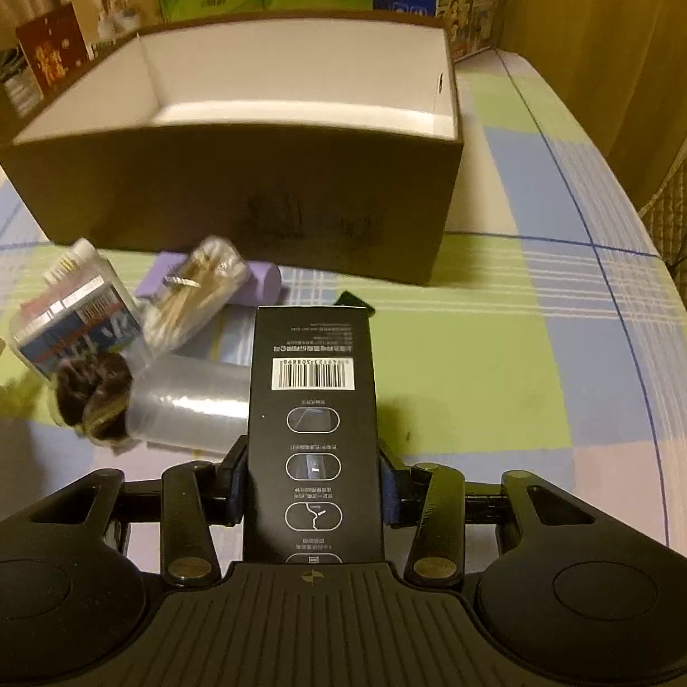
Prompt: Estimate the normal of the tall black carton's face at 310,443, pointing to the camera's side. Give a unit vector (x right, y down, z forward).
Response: [0.03, -0.52, -0.86]

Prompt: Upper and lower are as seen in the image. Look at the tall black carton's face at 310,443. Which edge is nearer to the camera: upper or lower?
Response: The lower edge

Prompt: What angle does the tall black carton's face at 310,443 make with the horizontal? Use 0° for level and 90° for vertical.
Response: 2°

